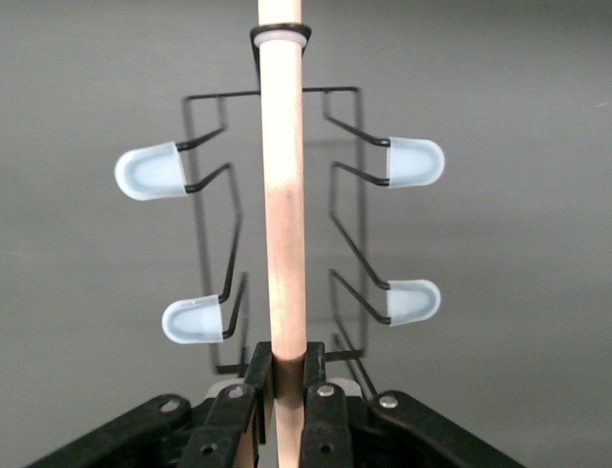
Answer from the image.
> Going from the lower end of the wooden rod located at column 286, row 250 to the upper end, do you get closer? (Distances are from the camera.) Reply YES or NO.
YES
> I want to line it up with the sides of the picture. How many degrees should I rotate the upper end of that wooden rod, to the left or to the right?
turn it right by 1°
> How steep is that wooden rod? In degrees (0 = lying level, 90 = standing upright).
3°
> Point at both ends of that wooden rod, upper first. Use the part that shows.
column 282, row 40 and column 291, row 467
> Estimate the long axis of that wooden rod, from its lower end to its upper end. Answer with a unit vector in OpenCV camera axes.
[-0.01, -0.98, -0.19]
